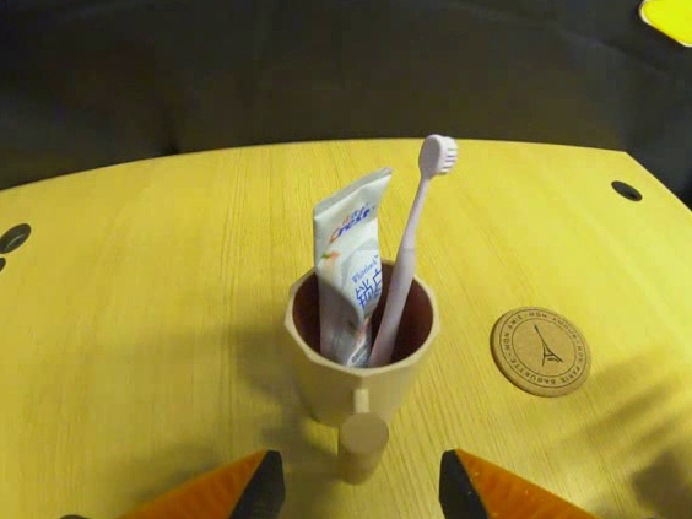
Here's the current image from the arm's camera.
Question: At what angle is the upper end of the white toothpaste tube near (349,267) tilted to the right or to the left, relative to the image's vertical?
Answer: 1° to the right.

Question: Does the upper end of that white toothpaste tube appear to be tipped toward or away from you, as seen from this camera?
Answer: Toward me.

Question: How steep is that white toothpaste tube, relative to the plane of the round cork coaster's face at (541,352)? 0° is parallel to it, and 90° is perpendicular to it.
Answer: 63°.

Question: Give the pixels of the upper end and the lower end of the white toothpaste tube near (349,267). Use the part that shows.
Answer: (351,167) and (348,367)

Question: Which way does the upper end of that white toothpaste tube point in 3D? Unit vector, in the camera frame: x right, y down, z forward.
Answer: x=0.01, y=-0.93, z=-0.37

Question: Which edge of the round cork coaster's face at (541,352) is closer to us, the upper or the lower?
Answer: The lower edge.

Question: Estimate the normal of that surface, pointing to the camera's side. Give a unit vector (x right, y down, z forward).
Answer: x=0.06, y=-0.67, z=-0.74

